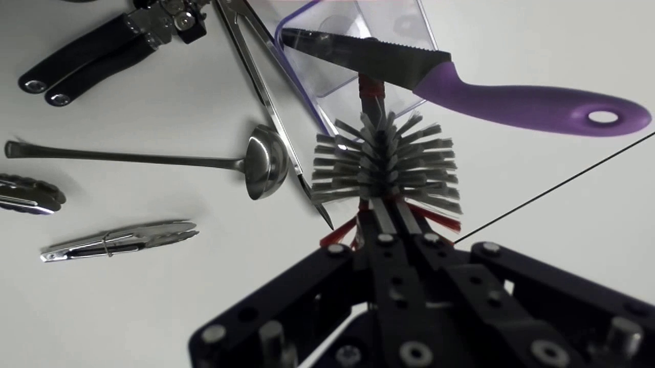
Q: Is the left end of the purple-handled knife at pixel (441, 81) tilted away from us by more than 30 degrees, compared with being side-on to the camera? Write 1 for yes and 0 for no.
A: 1
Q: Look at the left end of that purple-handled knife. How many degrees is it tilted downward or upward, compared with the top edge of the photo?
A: upward by 18 degrees
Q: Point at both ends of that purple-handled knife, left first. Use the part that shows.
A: (282, 30) and (637, 142)
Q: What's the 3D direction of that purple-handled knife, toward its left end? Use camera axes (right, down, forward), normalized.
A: (-0.61, -0.45, 0.65)
